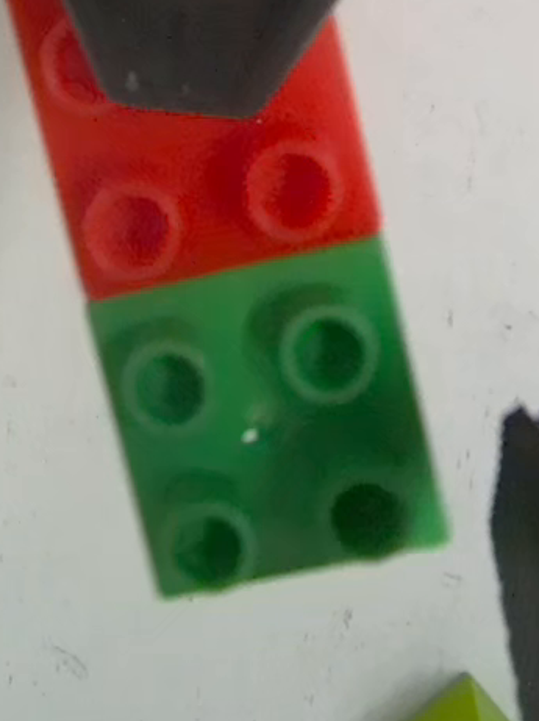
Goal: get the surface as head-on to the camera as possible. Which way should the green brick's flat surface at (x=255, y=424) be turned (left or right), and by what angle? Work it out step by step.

Normal (right, down, forward): (-0.01, 0.45, -0.89)
Result: Turn it 1 degree right

